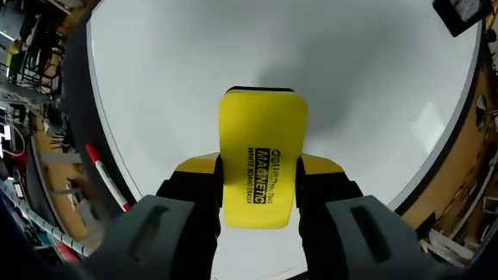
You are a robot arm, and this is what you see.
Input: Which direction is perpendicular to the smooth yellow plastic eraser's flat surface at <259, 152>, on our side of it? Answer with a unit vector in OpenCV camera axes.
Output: (-0.05, 0.28, -0.96)
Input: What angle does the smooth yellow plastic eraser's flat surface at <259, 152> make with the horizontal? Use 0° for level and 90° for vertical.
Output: 13 degrees.
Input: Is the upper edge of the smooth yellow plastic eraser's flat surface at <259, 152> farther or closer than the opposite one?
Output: Closer.
